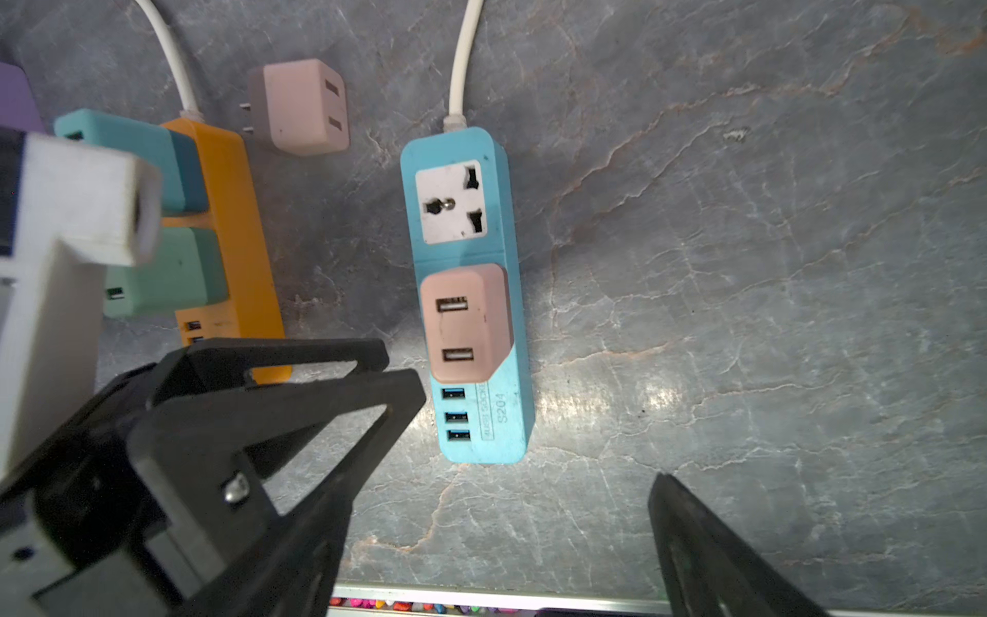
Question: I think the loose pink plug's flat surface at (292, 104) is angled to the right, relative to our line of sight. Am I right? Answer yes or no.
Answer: no

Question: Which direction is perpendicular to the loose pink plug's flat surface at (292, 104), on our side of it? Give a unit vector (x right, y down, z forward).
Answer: [-0.16, 0.16, -0.97]

